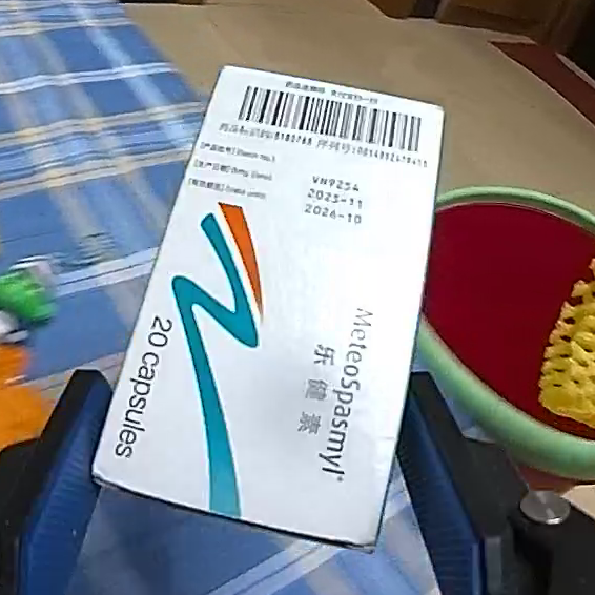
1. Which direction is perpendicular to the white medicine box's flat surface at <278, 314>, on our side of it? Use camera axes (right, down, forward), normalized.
x=0.05, y=-0.34, z=-0.94
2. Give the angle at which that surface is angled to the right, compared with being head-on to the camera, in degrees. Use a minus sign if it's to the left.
1
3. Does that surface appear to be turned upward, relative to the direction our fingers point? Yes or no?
yes
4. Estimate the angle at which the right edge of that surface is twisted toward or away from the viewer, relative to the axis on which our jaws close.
1° toward
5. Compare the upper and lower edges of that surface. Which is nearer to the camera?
lower
